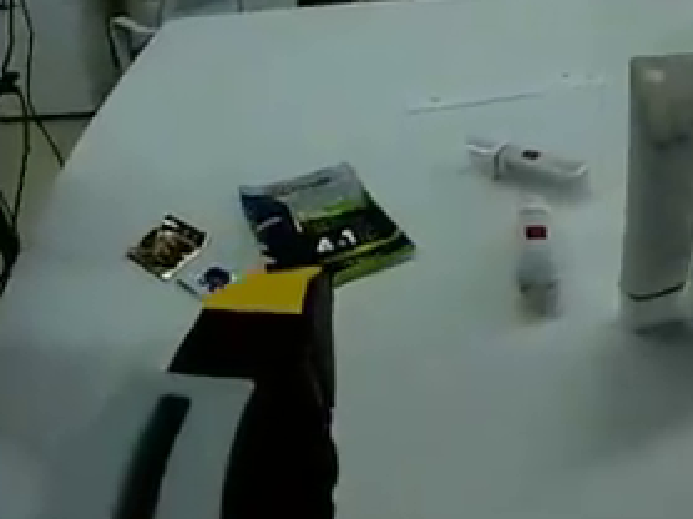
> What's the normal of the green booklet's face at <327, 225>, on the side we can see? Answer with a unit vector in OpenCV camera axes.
x=-0.15, y=-0.76, z=-0.64
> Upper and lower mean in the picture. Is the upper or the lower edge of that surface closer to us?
Lower.
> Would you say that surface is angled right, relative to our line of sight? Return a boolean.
False
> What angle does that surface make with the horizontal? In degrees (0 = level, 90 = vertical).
1 degree.
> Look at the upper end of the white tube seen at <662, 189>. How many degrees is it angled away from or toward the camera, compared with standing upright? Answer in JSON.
{"direction": "away", "degrees": 1}
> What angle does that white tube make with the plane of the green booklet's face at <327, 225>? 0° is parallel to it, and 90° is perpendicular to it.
88 degrees.
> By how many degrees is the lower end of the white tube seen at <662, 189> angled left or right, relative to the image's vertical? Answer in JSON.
{"direction": "left", "degrees": 8}
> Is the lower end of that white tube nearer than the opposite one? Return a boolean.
False
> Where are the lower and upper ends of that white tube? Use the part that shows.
<642, 329> and <679, 48>
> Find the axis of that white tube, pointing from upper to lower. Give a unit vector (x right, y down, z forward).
x=0.16, y=0.78, z=0.61
